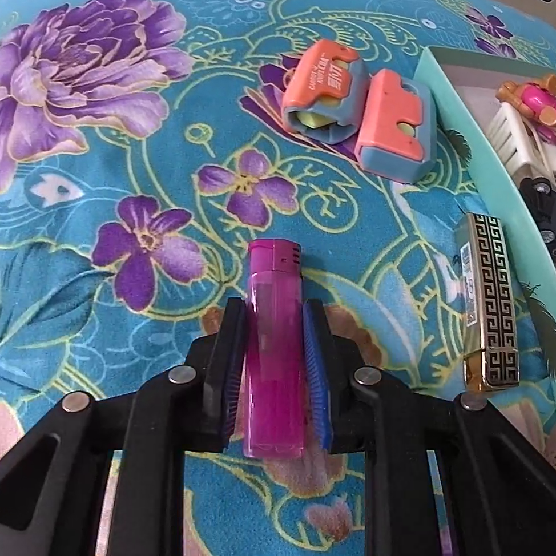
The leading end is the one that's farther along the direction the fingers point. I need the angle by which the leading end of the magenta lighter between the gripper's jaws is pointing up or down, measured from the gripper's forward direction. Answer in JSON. {"direction": "up", "degrees": 50}
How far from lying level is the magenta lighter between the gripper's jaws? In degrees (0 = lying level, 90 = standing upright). 5°
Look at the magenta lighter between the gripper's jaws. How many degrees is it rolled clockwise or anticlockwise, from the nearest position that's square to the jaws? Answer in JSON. {"direction": "clockwise", "degrees": 1}
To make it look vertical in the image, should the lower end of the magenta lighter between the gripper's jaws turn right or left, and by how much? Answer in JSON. {"turn": "none", "degrees": 0}
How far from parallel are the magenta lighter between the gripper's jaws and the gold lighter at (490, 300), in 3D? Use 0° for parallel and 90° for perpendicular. 9°
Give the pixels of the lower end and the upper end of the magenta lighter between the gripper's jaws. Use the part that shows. (276, 459) and (277, 238)
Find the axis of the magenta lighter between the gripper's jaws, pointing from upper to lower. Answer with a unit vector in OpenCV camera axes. (0.00, 0.97, -0.26)
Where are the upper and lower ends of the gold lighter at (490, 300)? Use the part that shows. (476, 211) and (496, 391)
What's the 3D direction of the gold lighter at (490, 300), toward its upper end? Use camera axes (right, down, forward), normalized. (0.11, -0.92, 0.37)
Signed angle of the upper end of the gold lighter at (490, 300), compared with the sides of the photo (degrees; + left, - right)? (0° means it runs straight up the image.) 6
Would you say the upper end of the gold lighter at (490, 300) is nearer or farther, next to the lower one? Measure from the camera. farther
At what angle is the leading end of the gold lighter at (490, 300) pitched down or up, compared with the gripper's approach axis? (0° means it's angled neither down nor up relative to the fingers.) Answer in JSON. {"direction": "up", "degrees": 43}
